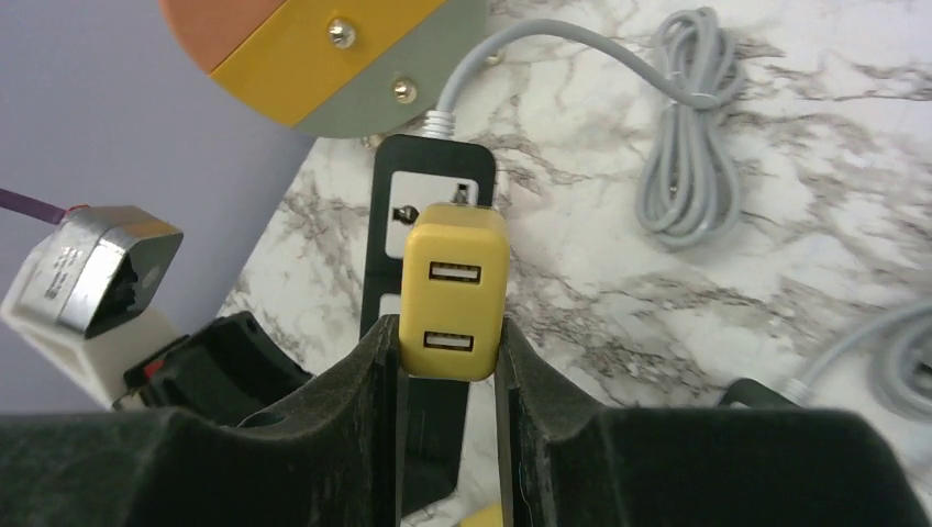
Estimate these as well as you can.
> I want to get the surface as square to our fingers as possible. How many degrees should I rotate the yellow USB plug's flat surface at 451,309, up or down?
Turn it 31° down
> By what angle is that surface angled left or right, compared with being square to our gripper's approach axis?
2° left
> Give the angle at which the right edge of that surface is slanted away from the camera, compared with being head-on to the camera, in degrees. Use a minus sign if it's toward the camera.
-5
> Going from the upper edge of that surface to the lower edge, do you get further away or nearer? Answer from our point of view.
Further away
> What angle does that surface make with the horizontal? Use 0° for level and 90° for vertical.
47°
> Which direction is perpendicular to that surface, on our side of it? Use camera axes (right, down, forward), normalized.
x=-0.04, y=0.31, z=-0.95
